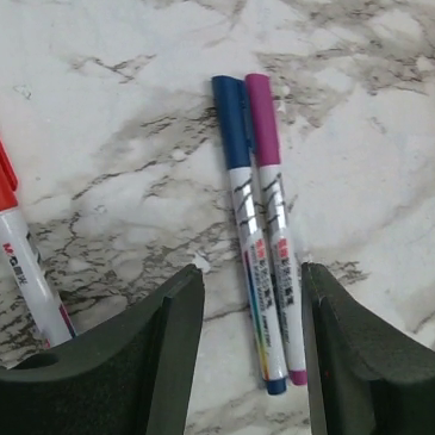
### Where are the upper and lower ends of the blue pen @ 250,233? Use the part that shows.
226,75 and 276,394

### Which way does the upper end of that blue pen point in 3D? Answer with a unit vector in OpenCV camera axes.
(-0.15, -0.99, 0.03)

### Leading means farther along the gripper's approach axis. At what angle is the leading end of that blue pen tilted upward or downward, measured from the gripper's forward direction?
39 deg upward.

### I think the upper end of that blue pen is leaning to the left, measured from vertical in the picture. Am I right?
Yes.

